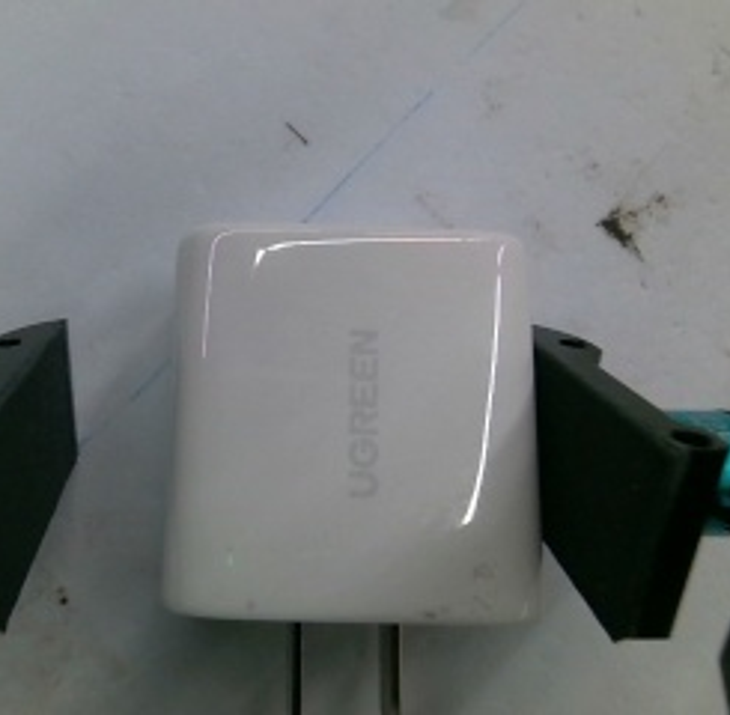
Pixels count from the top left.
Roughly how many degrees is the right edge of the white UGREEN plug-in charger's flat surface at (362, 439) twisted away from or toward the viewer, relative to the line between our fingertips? Toward the viewer by 1°.
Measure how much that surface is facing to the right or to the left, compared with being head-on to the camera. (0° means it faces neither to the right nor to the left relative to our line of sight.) To the right by 11°.
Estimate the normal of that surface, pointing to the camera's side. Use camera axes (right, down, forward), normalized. (0.20, -0.19, -0.96)
